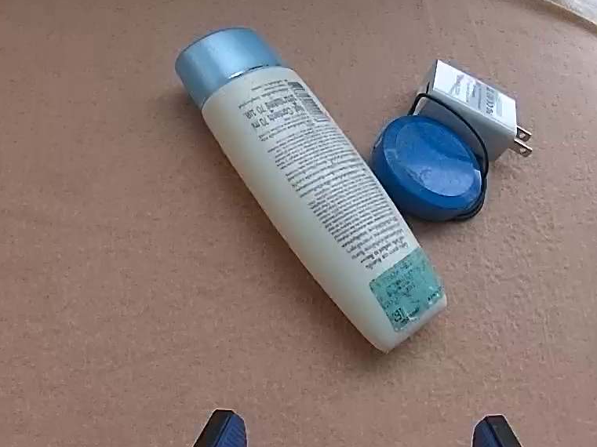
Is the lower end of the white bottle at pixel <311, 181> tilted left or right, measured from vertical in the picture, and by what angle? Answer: 35 degrees right
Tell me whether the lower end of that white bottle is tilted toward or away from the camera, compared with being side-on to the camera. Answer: toward
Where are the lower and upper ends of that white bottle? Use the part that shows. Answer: <416, 331> and <205, 34>
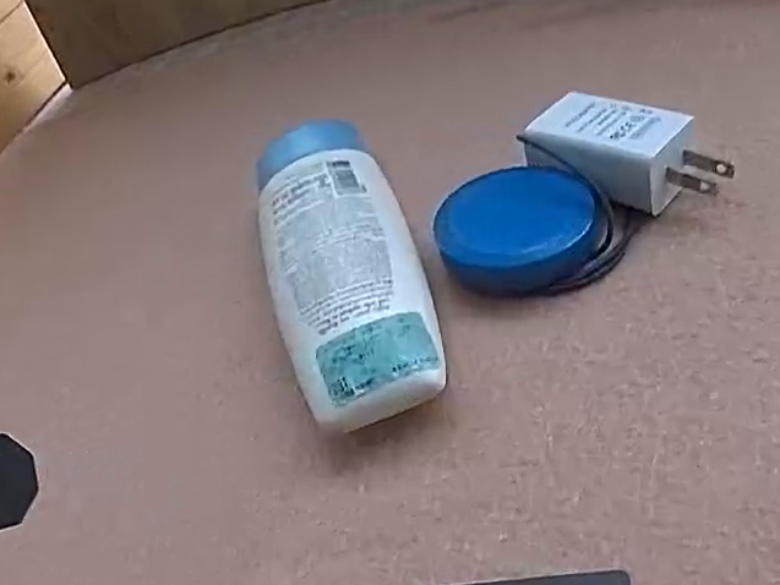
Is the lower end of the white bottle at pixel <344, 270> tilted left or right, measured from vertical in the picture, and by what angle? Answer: 14 degrees right
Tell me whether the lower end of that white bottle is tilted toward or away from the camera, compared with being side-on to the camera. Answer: toward
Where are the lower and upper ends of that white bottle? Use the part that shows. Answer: <382, 420> and <309, 122>
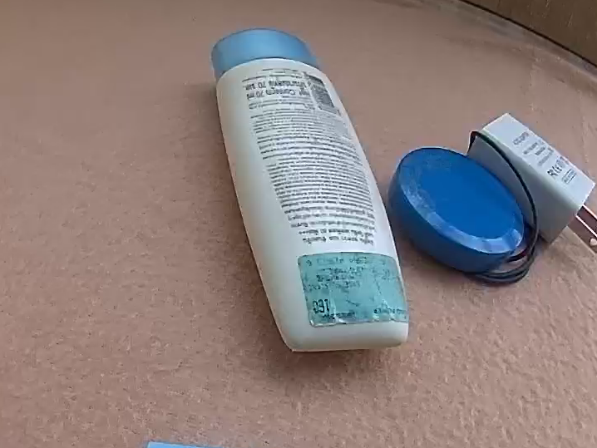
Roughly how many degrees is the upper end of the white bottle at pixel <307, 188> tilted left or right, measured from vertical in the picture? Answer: 16 degrees left
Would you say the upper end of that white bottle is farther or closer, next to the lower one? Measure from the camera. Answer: farther
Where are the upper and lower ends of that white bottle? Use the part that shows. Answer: <254, 26> and <347, 357>
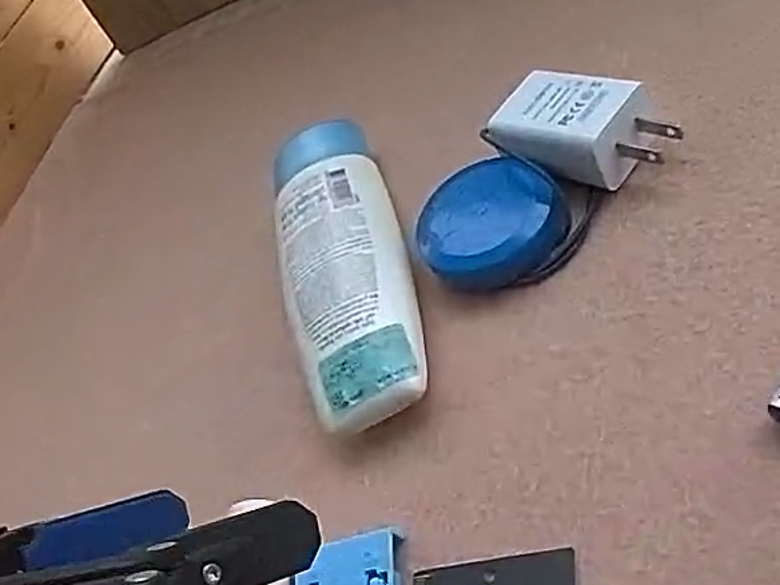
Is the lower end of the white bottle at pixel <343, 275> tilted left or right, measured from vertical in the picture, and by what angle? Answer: 12 degrees right
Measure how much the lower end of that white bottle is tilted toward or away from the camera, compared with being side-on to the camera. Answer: 44 degrees toward
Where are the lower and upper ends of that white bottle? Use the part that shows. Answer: <377, 426> and <314, 123>
